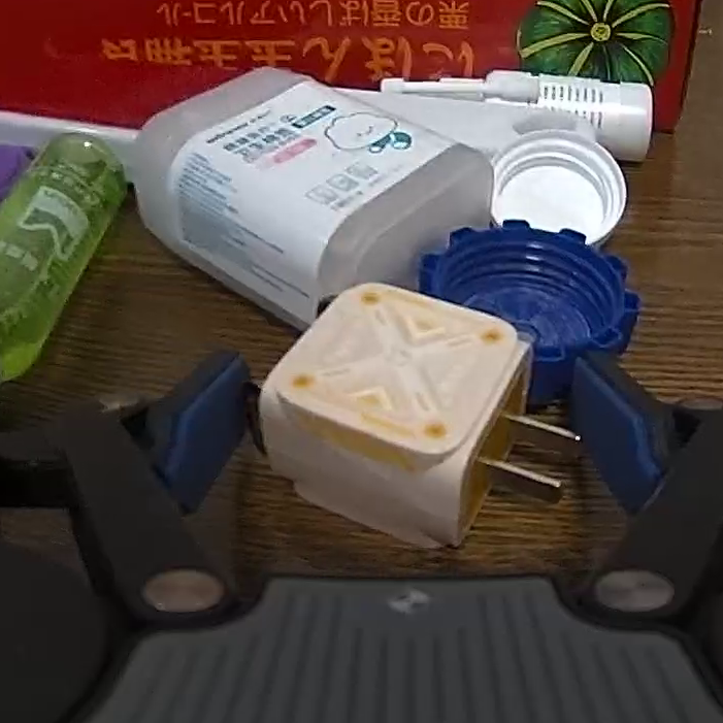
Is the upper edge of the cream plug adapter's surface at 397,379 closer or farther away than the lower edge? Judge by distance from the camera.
farther away
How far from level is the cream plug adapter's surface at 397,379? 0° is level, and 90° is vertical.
6°
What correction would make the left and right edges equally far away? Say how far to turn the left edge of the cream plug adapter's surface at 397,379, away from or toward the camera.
turn it 2° toward the camera
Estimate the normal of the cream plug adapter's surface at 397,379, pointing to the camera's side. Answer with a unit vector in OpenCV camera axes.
[-0.06, -0.64, -0.76]
